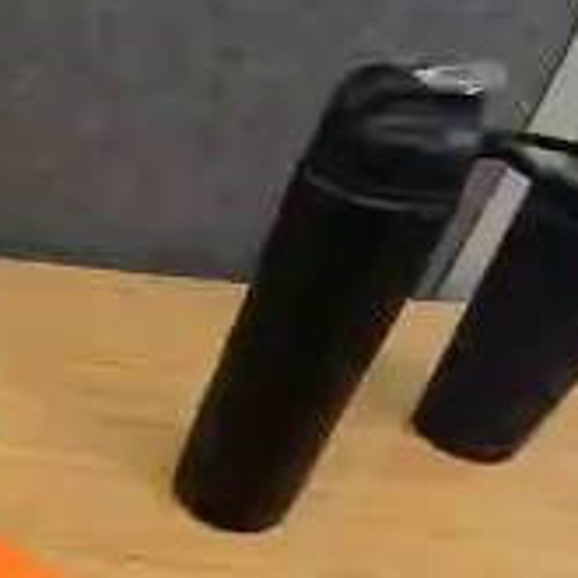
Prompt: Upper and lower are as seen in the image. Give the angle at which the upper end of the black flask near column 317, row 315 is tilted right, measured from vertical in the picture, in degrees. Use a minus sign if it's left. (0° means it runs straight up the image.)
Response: 25

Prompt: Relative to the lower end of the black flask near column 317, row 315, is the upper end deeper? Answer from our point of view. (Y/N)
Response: N

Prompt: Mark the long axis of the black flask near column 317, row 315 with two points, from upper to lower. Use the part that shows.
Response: column 438, row 57 and column 216, row 526

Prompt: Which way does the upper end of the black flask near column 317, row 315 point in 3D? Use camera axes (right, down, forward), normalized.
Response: [0.31, -0.86, -0.40]

